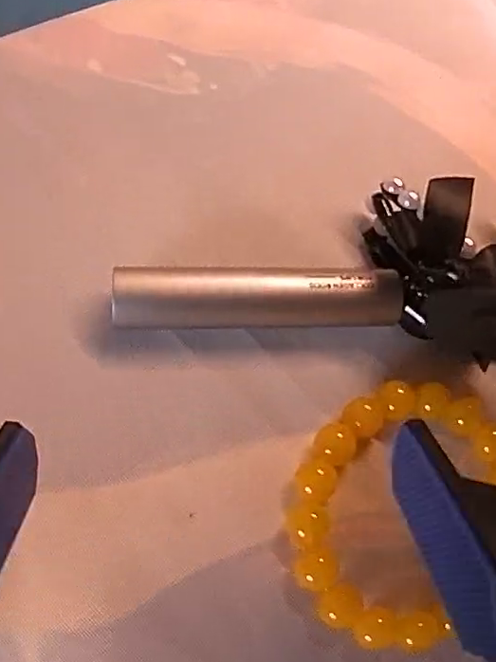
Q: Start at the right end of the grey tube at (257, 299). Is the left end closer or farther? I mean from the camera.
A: Closer.
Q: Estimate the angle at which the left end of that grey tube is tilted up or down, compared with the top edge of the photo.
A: 0 degrees.
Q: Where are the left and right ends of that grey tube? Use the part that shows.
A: (112, 297) and (403, 299)
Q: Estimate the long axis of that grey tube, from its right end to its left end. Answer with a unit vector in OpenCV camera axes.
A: x=-0.98, y=0.00, z=-0.19
